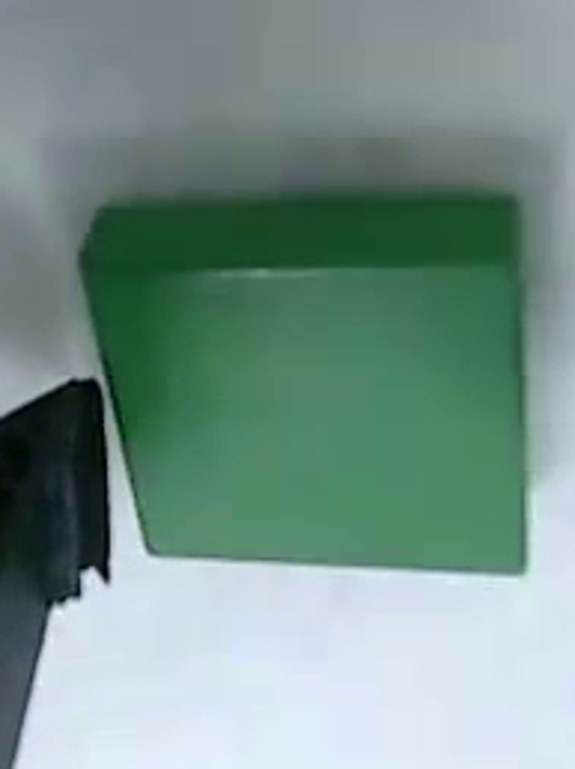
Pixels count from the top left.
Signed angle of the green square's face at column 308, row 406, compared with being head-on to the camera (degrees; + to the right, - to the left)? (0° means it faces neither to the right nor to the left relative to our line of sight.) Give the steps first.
Normal (right, down, forward): [-0.14, 0.62, -0.78]
Result: -9
